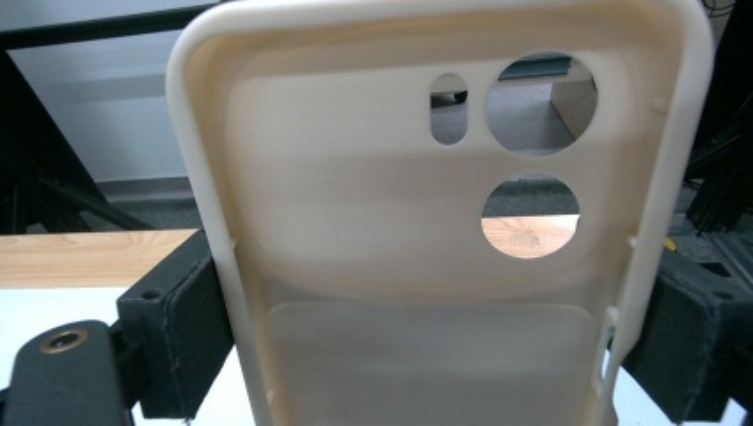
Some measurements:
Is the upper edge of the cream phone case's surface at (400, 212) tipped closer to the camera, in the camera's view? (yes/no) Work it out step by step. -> Normal (right, down, forward): x=-0.05, y=0.42, z=-0.91
Result: Yes
